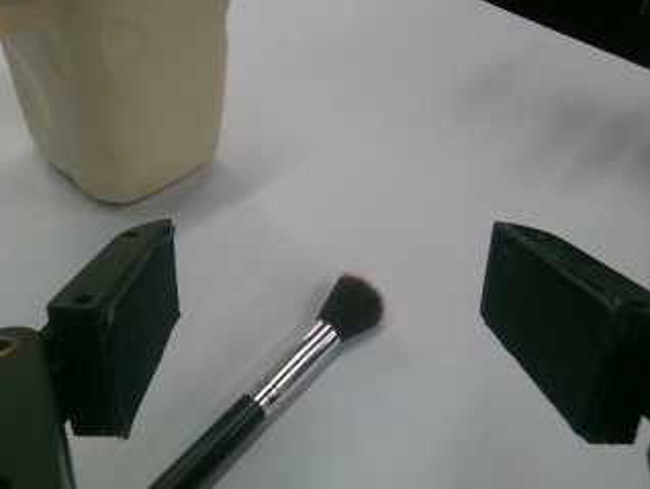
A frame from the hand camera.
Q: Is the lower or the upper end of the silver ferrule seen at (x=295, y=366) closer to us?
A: Lower
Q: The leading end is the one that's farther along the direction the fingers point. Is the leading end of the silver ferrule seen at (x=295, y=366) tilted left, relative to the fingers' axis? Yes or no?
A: No
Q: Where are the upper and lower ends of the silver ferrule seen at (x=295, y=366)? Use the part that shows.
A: (x=331, y=327) and (x=258, y=405)
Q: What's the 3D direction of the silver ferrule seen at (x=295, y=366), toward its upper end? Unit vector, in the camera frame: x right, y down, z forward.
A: x=0.58, y=-0.50, z=0.64
